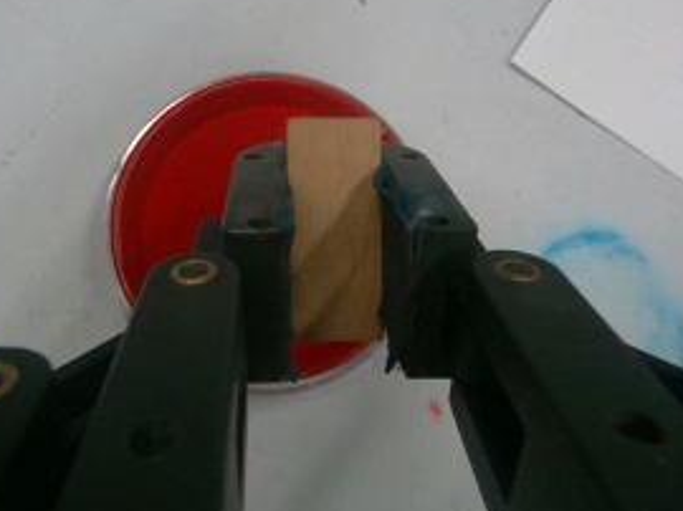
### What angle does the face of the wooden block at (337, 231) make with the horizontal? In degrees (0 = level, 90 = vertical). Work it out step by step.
Normal (right, down, forward): [0.16, 0.14, -0.98]
Up: [0.13, -0.13, -0.98]
Result: 16 degrees.

